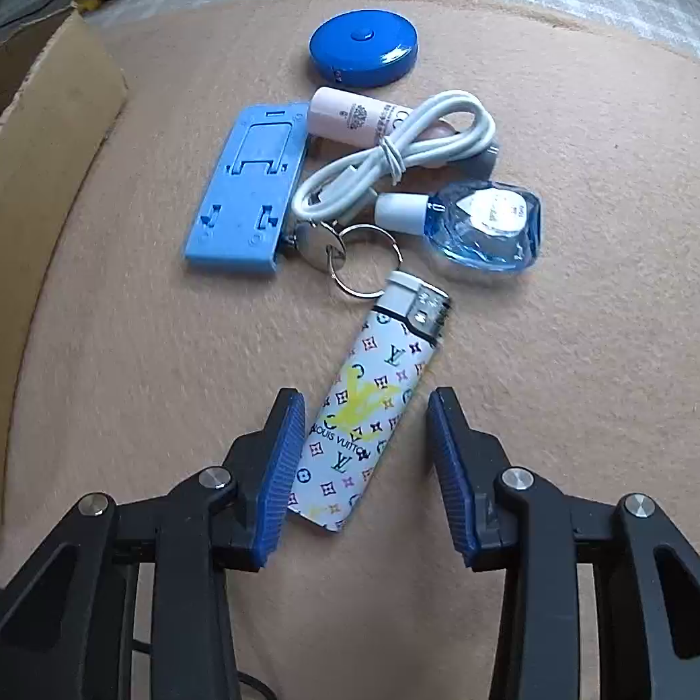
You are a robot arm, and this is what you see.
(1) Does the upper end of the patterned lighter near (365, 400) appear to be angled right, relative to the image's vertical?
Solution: Yes
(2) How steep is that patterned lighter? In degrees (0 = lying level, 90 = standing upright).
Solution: 0°
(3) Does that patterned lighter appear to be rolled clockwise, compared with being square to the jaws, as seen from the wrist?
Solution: Yes
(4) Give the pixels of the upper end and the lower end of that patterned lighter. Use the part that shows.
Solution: (420, 278) and (307, 520)
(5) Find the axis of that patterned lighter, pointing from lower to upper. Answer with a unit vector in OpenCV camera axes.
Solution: x=0.42, y=-0.90, z=0.11
